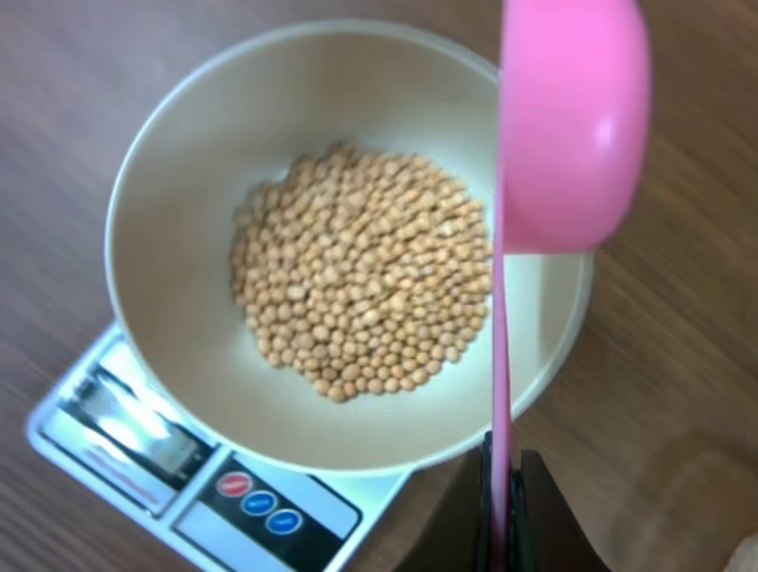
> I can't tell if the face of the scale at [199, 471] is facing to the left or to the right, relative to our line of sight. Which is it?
Left.
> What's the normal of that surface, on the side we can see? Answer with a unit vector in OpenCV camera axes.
(-0.10, -0.09, -0.99)
